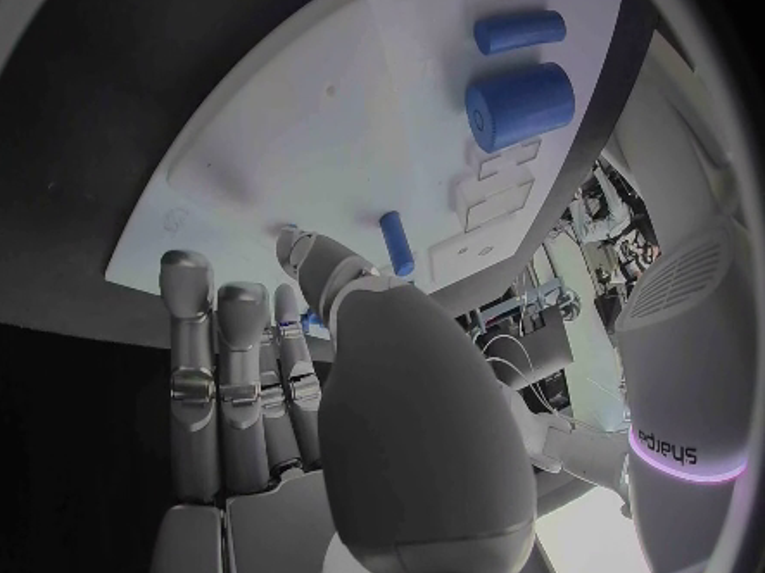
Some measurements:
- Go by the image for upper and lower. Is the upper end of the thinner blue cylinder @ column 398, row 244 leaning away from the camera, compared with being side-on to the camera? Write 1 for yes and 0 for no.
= 1
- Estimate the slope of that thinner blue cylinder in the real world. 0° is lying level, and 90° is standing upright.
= 89 deg
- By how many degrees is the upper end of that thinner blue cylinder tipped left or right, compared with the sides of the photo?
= Left by 21 deg
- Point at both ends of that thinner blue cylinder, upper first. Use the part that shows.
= column 386, row 214 and column 409, row 274
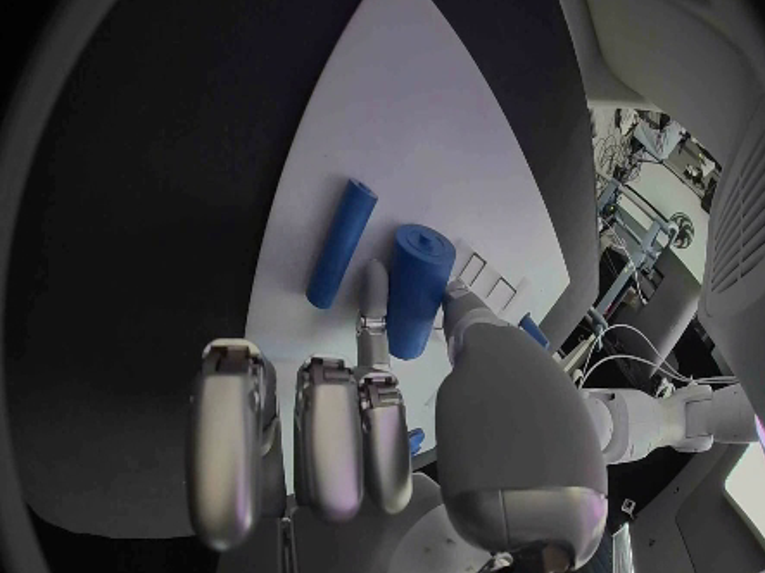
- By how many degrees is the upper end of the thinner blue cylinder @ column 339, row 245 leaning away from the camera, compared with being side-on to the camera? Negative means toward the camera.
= -21
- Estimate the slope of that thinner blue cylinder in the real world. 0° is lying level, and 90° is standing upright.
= 2 deg
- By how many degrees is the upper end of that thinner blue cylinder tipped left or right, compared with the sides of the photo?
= Right by 21 deg
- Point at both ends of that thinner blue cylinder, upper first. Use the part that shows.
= column 363, row 184 and column 317, row 307
